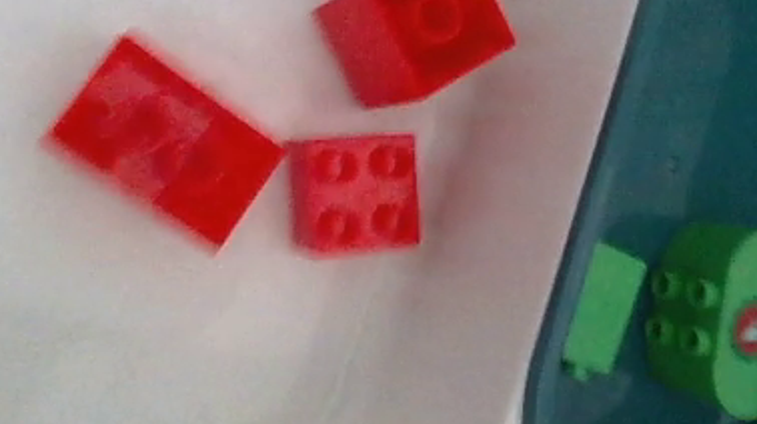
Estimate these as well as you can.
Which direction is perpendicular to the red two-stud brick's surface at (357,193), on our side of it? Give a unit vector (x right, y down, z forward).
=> x=0.37, y=0.10, z=-0.92
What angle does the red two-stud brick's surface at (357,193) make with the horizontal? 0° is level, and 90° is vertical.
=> 1 deg
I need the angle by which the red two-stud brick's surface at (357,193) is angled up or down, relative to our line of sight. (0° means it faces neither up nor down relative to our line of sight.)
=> 5 deg down
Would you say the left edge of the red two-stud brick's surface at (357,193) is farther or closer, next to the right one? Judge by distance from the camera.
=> closer
